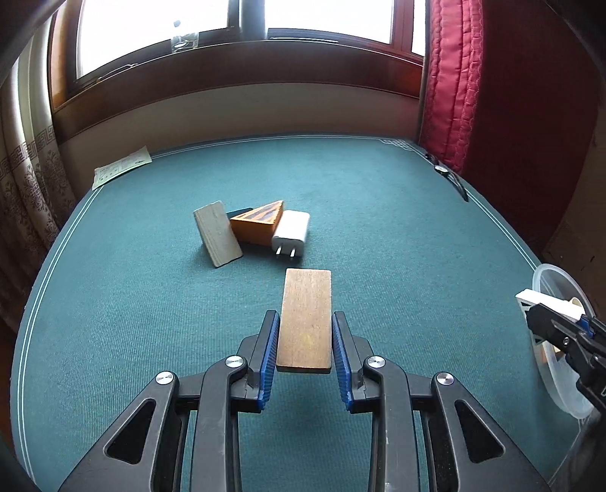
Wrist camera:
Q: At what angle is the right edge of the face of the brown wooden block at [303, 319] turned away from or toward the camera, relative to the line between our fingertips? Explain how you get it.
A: Normal (right, down, forward): [0.01, -0.70, -0.71]
Line between the fingertips: [1.00, 0.01, 0.01]
Result: 0°
